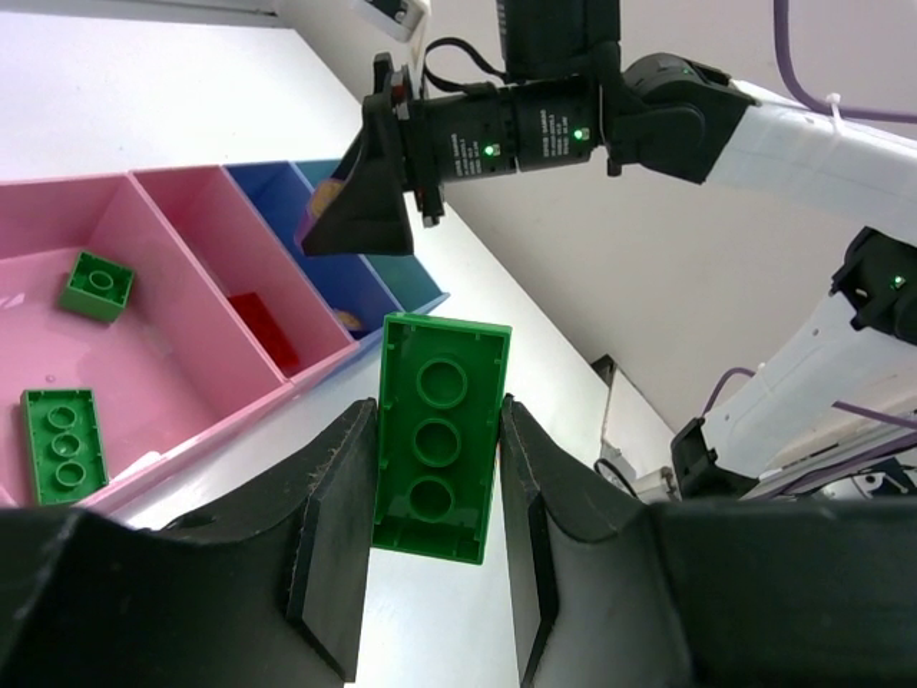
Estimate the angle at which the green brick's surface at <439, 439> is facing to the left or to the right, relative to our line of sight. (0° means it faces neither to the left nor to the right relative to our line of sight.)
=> to the left by 9 degrees
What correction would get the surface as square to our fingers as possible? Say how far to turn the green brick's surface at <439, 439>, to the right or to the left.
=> turn it to the right by 8 degrees
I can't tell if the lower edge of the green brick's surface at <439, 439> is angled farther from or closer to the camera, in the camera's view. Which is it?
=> farther from the camera
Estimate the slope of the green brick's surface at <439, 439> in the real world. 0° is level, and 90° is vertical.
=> 71 degrees
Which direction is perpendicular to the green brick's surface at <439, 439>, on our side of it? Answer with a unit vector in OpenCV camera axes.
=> (-0.11, 0.20, -0.97)
